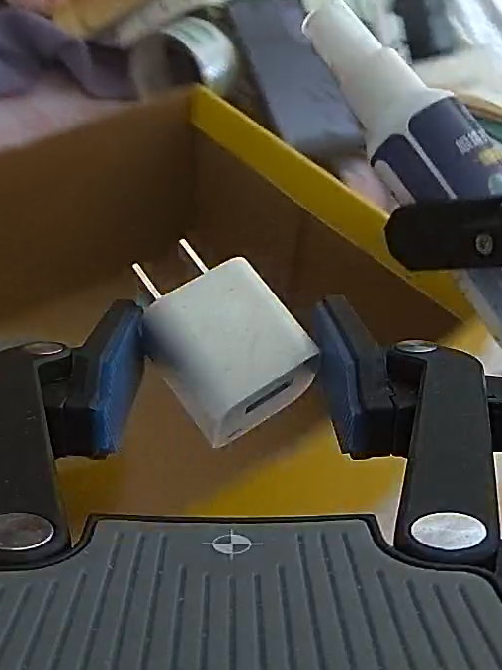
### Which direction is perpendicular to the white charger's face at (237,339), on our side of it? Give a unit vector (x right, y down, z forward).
(0.00, -0.45, -0.89)

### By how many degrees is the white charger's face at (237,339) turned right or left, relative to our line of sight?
1 degree left

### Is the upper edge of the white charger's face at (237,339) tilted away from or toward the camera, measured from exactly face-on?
away

